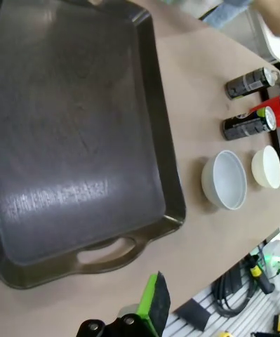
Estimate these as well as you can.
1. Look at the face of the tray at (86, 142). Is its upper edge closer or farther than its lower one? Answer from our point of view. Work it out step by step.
Normal (right, down, forward): (0.62, -0.17, -0.76)
Result: Farther
